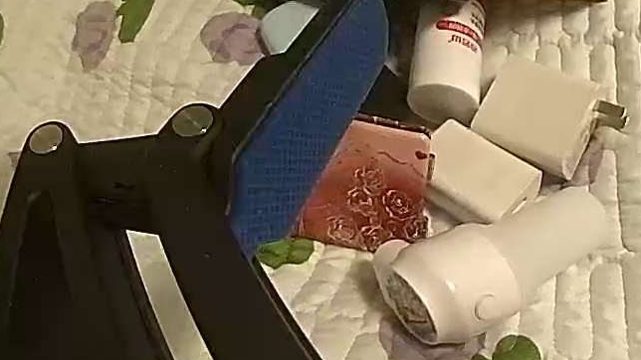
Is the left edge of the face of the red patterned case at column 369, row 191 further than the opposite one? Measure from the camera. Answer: Yes.
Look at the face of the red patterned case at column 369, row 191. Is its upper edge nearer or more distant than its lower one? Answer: Nearer.
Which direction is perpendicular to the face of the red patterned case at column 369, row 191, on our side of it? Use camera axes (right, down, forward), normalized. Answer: x=-0.23, y=0.52, z=-0.82
